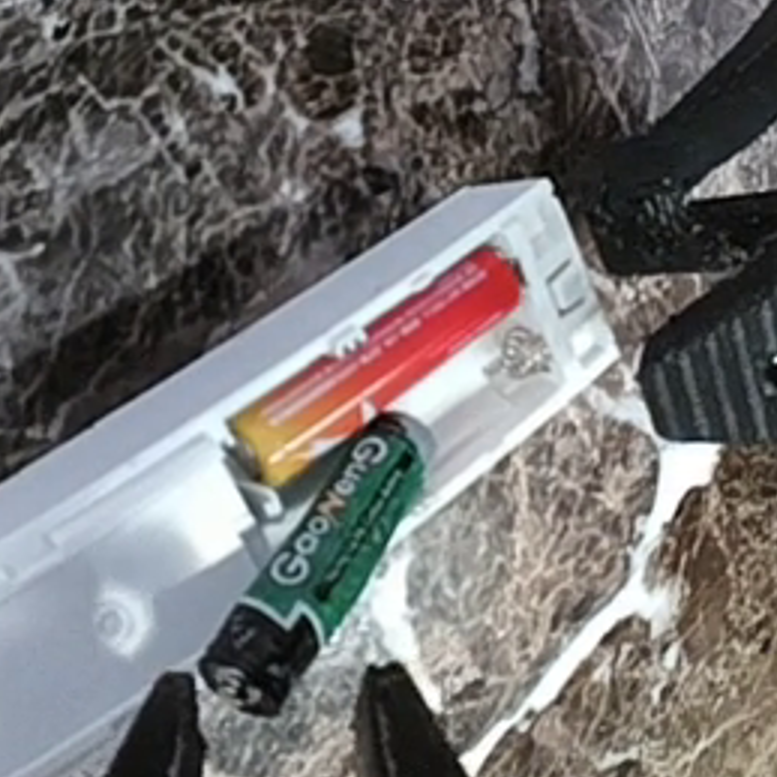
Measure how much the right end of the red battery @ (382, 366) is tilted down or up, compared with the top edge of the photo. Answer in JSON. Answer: {"direction": "up", "degrees": 36}
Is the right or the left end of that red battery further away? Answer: right
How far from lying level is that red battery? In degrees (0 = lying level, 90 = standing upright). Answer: 1 deg
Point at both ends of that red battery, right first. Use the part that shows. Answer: (514, 268) and (248, 462)
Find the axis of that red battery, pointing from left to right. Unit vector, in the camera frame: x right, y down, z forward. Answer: (0.73, -0.54, 0.43)
